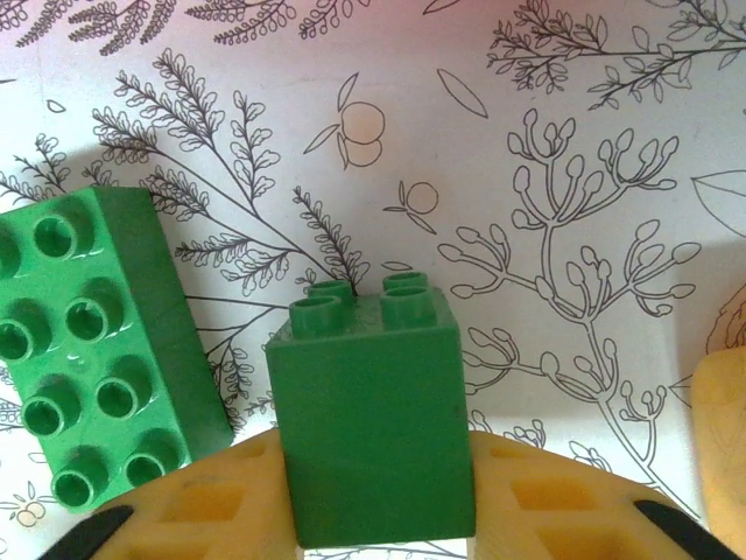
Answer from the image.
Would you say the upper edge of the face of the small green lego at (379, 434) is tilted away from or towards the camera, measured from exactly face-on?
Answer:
Towards the camera
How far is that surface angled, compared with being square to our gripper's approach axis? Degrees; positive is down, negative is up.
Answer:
-16
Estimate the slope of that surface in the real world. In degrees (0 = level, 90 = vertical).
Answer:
1°
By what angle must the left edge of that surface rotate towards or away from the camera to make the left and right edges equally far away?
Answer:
Turn it 3° towards the camera
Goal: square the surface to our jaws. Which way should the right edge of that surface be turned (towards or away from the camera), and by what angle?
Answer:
Turn it 3° away from the camera
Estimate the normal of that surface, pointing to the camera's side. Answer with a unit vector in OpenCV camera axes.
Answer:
x=-0.06, y=0.16, z=-0.99
